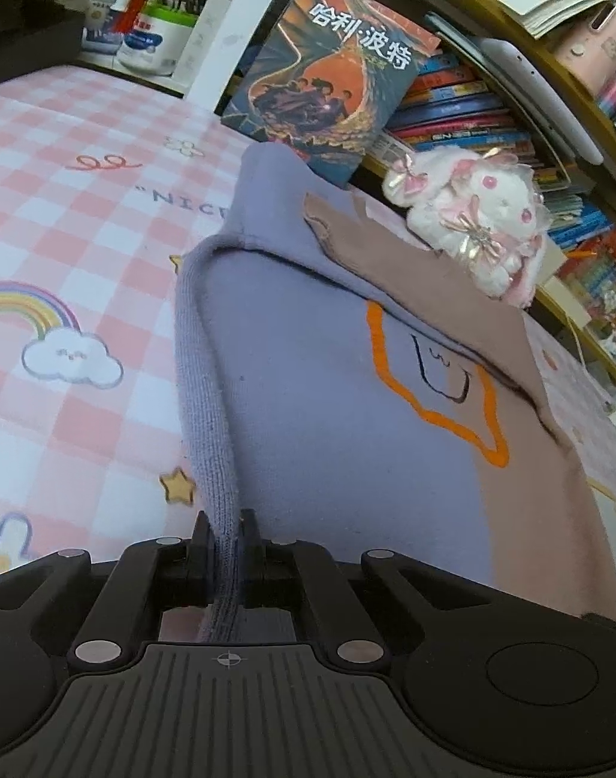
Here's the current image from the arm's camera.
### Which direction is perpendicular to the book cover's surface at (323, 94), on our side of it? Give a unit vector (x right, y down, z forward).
[-0.08, 0.51, -0.86]

